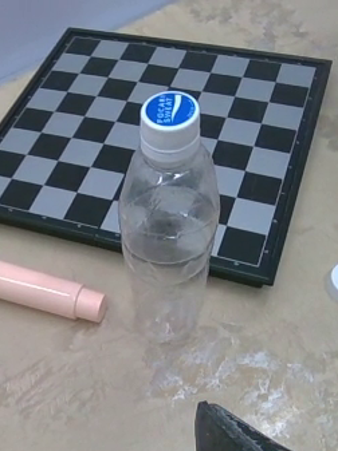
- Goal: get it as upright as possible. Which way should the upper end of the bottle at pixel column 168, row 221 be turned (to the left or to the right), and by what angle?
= turn it 2° to the right
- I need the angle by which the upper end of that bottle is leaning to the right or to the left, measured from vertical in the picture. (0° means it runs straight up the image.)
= 1° to the right
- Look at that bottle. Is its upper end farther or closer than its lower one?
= closer
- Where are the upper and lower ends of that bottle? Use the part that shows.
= column 169, row 91 and column 166, row 342
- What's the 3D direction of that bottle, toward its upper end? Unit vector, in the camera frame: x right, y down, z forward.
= x=0.00, y=-0.72, z=-0.69
